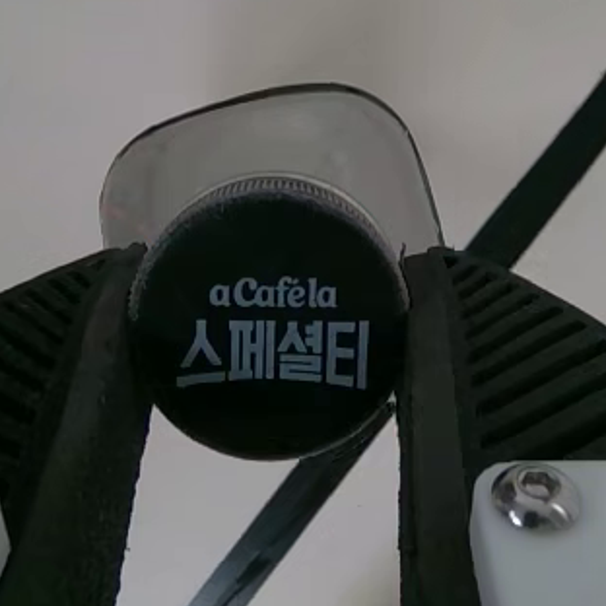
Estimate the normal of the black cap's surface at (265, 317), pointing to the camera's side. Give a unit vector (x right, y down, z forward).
(-0.05, 0.23, -0.97)
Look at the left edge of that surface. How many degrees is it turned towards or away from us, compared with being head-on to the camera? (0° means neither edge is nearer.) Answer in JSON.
{"direction": "away", "degrees": 6}
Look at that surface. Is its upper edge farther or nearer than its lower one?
Nearer
